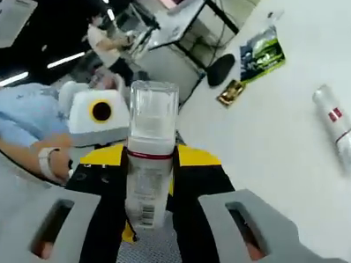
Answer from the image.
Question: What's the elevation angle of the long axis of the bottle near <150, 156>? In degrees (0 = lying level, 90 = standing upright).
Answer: 38°

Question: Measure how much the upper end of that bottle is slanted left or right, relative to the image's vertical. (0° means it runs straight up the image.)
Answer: Right by 5°

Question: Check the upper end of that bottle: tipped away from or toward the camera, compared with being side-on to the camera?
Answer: Toward the camera

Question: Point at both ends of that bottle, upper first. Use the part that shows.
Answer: <156, 81> and <144, 228>

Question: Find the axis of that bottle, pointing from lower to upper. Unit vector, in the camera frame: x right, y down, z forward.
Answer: x=0.10, y=-0.90, z=-0.42

